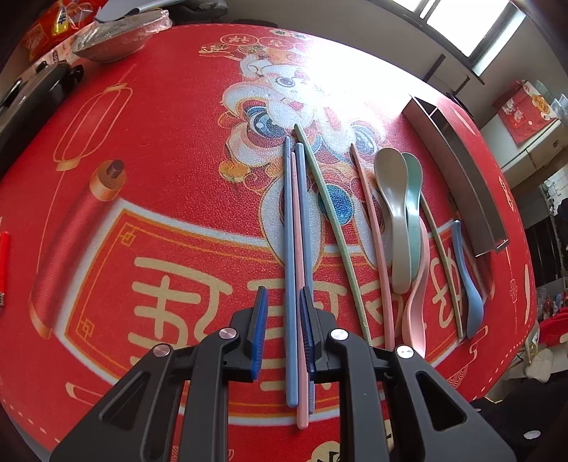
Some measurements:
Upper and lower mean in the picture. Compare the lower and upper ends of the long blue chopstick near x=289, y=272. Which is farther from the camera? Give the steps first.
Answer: Ends: upper x=286, y=136; lower x=291, y=407
Axis, lower to upper (right, down, forward): (-0.01, -0.92, 0.39)
Result: upper
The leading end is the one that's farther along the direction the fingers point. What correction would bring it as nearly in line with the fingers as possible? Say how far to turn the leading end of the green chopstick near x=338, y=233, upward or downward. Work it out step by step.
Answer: Ends: upper x=296, y=123; lower x=369, y=346
Axis, lower to upper (right, down, forward): (-0.24, -0.92, 0.31)
Fingers: (-0.02, -0.24, 0.97)
Result: turn it 57 degrees down
